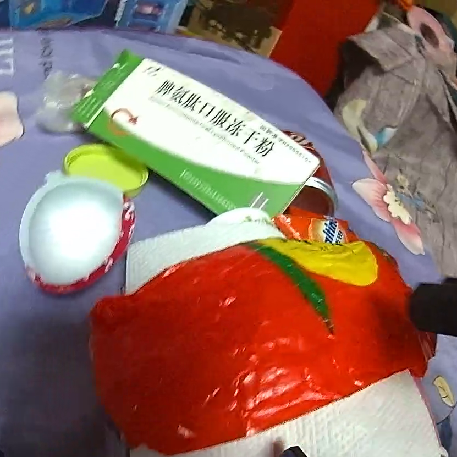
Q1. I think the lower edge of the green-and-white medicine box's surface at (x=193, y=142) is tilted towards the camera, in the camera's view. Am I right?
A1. Yes

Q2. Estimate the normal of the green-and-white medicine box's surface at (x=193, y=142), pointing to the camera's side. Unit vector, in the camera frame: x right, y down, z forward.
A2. [-0.03, -0.10, -0.99]

